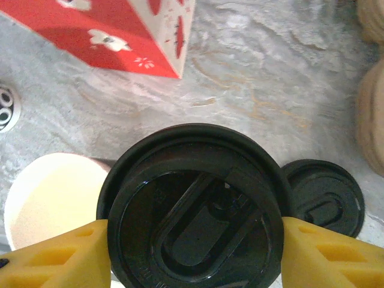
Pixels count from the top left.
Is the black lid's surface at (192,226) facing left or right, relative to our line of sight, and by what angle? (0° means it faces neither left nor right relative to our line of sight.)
3 degrees left
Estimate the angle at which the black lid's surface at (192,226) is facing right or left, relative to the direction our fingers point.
3 degrees left
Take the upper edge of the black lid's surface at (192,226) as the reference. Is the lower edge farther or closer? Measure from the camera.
farther
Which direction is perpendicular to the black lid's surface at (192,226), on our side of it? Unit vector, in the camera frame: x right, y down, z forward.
[-0.05, 0.17, -0.98]
